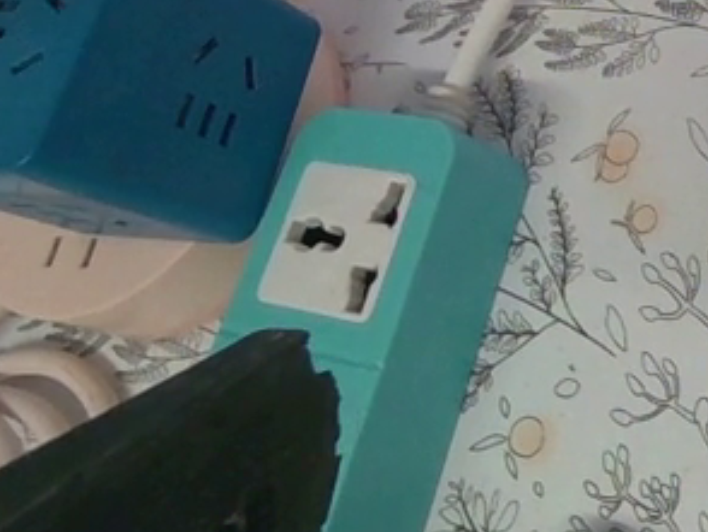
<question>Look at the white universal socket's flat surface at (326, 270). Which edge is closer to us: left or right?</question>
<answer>Right.</answer>
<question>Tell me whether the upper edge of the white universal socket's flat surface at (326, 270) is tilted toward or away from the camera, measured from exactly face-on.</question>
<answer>Away.</answer>
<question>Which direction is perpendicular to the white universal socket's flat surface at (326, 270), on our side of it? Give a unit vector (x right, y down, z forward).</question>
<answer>[-0.62, -0.24, -0.75]</answer>
